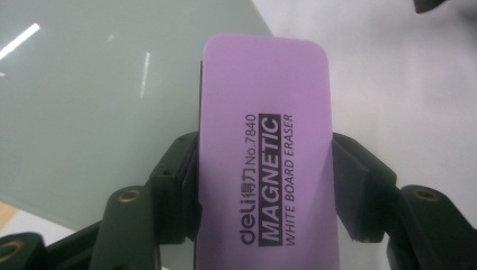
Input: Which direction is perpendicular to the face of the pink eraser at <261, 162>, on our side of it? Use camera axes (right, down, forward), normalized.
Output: x=0.13, y=-0.18, z=-0.98
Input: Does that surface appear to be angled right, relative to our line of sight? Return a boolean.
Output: True
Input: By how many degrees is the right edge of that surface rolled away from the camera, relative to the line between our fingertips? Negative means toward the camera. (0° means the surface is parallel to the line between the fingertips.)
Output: 8
